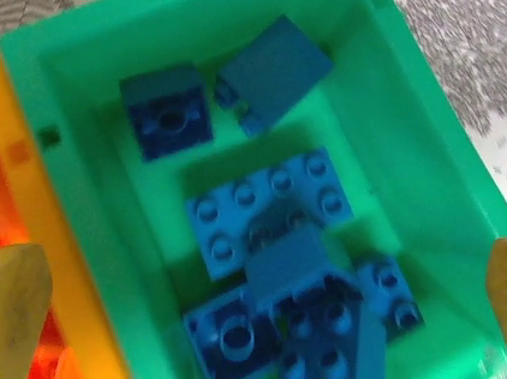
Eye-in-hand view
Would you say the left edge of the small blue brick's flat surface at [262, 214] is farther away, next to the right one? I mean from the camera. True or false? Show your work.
Normal (right, down, forward): x=0.12, y=-0.06, z=-0.99
Result: False
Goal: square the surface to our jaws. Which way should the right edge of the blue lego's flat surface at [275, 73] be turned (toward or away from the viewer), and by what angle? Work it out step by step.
Normal (right, down, forward): x=0.13, y=0.02, z=-0.99
Line between the fingertips: x=1.00, y=-0.01, z=-0.03
Result: Turn it toward the viewer by 9°
